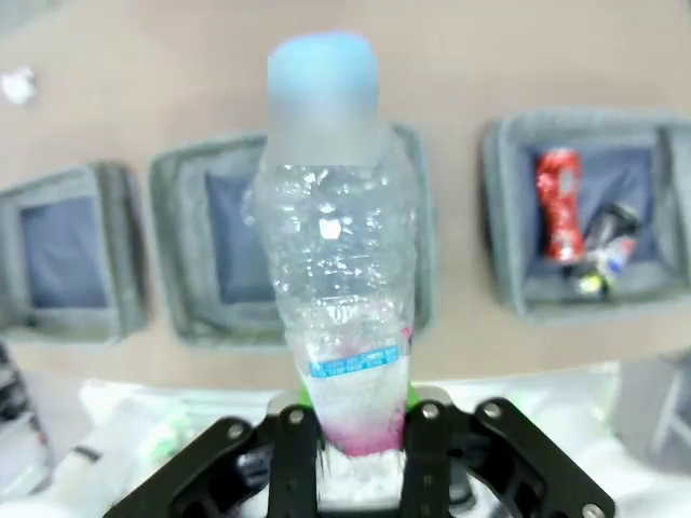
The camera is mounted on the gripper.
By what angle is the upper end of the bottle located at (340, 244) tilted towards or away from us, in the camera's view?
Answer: away from us by 4°
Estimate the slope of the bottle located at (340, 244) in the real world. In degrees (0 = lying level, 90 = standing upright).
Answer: 9°
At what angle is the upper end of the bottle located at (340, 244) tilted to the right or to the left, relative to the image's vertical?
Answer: to the left by 6°
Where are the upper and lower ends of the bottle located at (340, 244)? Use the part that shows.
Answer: (318, 34) and (363, 455)
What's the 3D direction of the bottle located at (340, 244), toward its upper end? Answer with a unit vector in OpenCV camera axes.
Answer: (-0.11, -0.99, 0.01)
